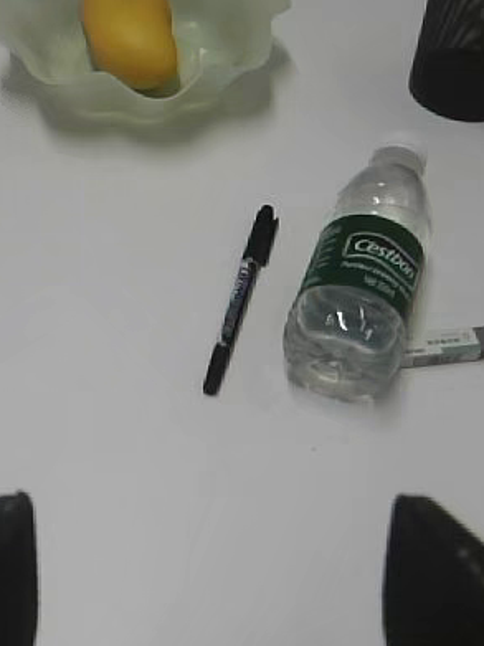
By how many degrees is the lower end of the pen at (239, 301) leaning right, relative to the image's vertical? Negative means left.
-19
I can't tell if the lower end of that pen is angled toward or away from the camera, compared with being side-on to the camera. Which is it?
toward
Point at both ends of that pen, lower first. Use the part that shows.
(207, 394) and (271, 206)
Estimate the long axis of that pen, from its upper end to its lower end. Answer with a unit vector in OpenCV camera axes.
x=-0.24, y=0.75, z=-0.62
